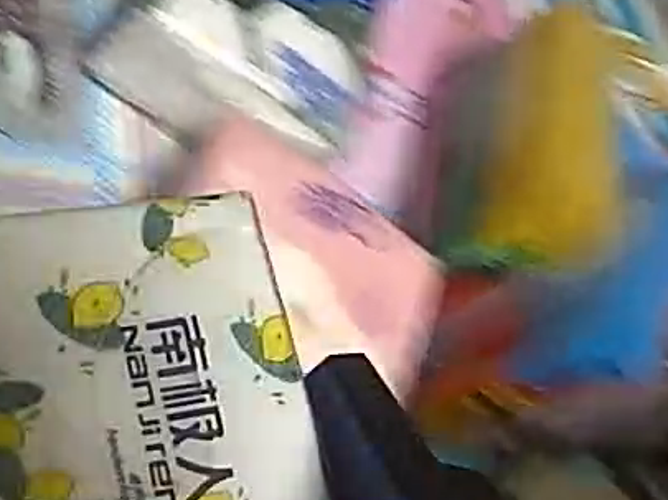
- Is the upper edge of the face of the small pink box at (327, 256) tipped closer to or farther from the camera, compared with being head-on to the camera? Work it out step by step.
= Normal (right, down, forward): (0.59, -0.44, -0.68)
Result: farther from the camera
